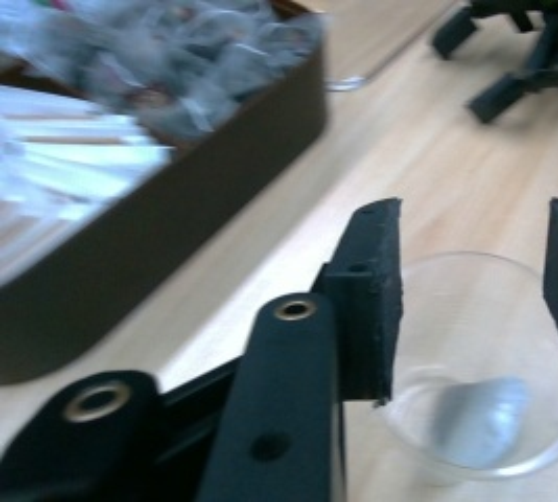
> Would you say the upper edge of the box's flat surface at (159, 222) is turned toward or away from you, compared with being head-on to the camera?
Toward.
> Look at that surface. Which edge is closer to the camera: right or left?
Left.
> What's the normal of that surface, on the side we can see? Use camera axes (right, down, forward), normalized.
(0.77, 0.45, -0.46)
